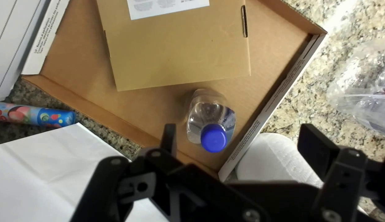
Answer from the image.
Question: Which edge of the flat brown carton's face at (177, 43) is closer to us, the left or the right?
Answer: the right edge

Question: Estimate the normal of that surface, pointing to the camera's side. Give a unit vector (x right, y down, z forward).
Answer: [-0.19, 0.26, -0.95]

